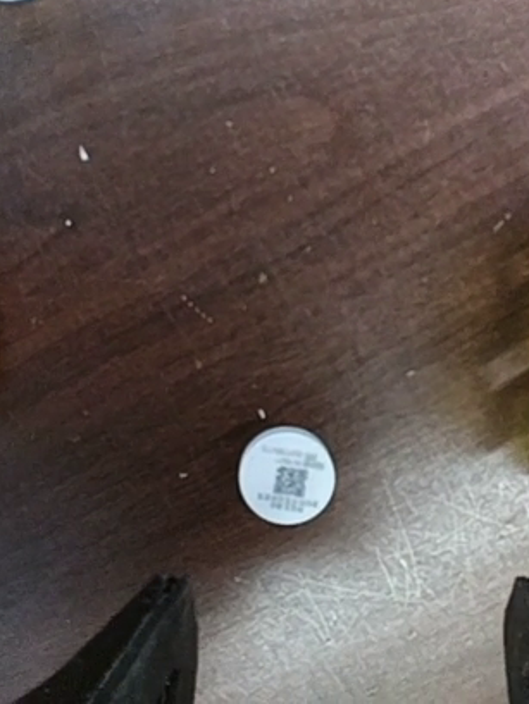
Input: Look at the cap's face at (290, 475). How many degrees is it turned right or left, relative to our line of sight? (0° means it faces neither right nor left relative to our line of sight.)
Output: 3° right.
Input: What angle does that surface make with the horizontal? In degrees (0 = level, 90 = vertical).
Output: 1°.
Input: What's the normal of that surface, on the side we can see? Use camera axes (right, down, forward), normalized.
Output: x=0.01, y=-0.03, z=-1.00
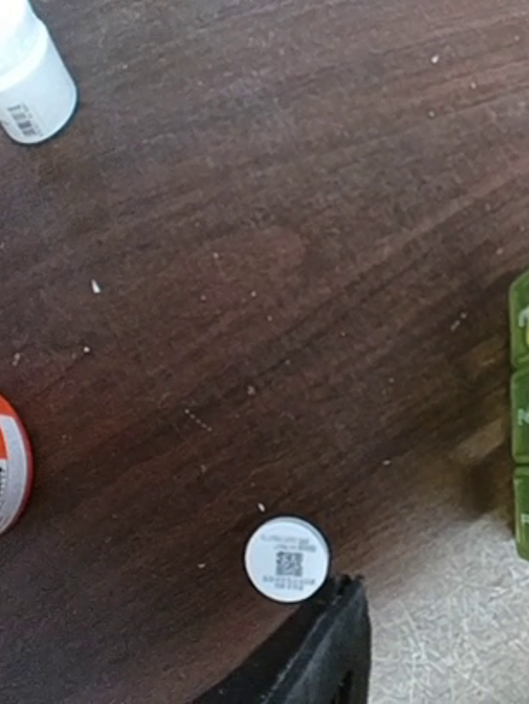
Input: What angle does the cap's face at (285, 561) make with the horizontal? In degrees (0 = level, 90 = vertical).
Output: 1°.
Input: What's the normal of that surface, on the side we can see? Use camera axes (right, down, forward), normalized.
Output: x=-0.07, y=-0.19, z=-0.98
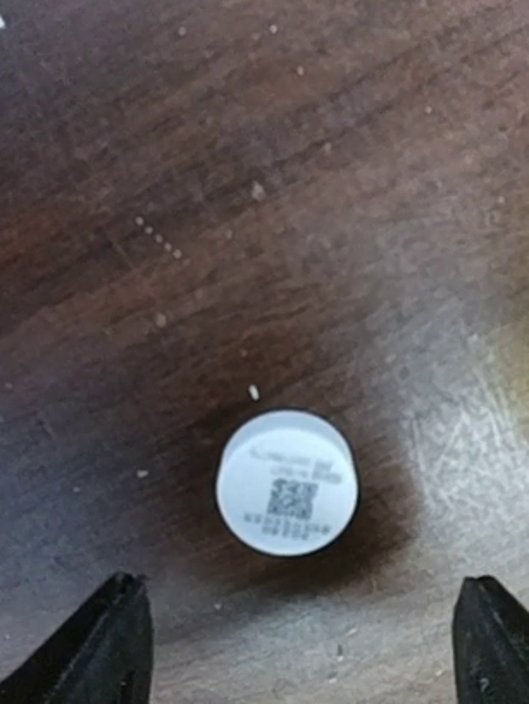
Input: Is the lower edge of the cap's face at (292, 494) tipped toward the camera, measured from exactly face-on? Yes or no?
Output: No.
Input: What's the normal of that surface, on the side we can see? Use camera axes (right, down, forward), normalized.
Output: x=-0.01, y=0.19, z=-0.98
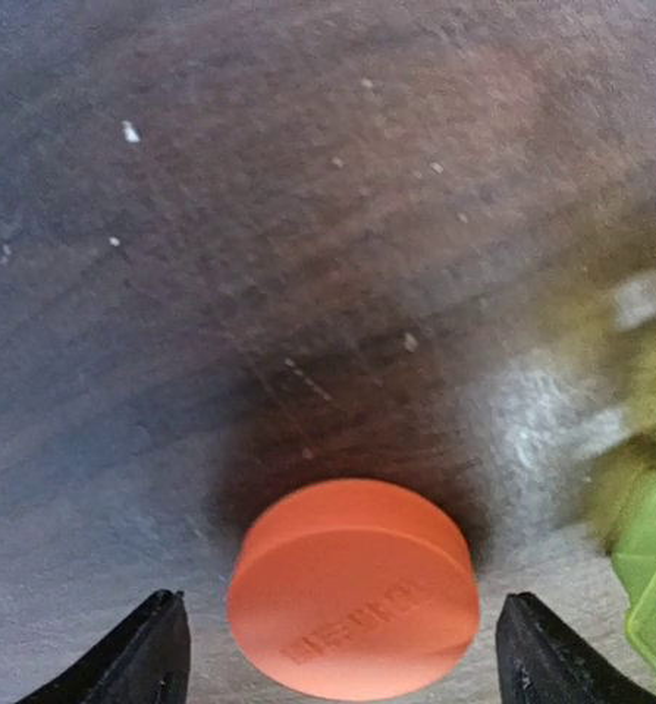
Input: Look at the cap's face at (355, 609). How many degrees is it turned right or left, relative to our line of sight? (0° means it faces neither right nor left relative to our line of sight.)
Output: 1° left.
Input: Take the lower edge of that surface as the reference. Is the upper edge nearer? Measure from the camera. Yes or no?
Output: Yes.
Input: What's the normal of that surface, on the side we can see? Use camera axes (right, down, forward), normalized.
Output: x=-0.07, y=0.20, z=-0.98
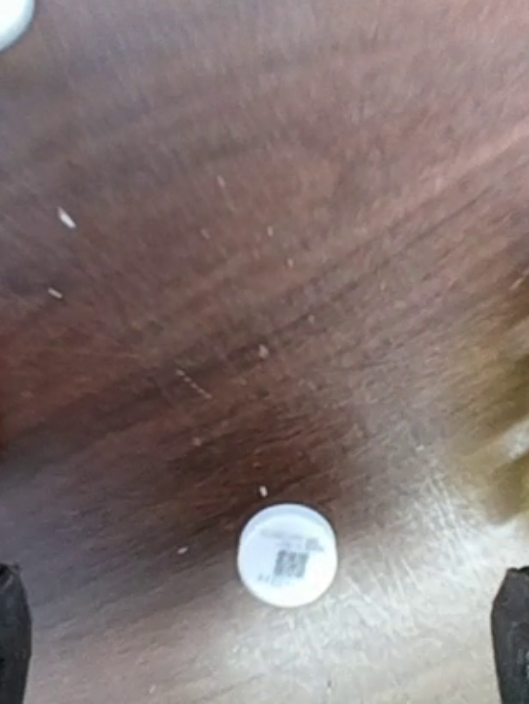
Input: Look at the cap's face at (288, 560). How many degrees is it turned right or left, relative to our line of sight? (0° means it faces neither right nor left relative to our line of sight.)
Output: 2° right.
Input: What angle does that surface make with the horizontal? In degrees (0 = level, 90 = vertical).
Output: 2°.
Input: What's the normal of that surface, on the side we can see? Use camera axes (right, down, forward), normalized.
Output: x=0.00, y=-0.01, z=-1.00
